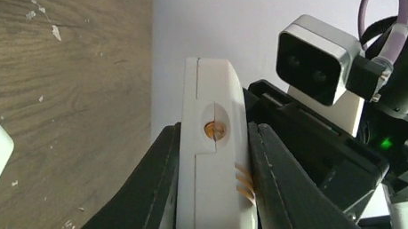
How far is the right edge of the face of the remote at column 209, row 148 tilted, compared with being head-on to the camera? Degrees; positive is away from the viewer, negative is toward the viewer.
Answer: -4
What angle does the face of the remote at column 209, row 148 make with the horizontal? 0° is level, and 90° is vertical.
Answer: 89°.
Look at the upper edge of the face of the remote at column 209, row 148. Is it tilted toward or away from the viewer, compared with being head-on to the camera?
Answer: Away from the viewer.
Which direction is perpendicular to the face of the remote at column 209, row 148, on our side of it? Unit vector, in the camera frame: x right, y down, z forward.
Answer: [-0.07, -0.50, -0.86]
